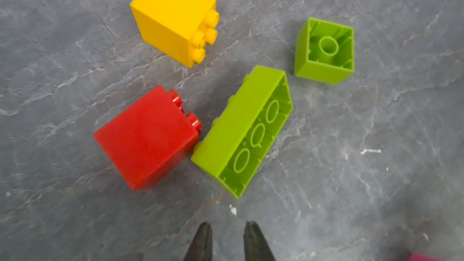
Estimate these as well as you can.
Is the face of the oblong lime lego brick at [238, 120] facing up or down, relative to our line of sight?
up
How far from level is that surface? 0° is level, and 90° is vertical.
33 degrees
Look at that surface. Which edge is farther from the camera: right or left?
left
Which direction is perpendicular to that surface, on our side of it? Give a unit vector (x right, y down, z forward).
[-0.33, -0.52, -0.79]
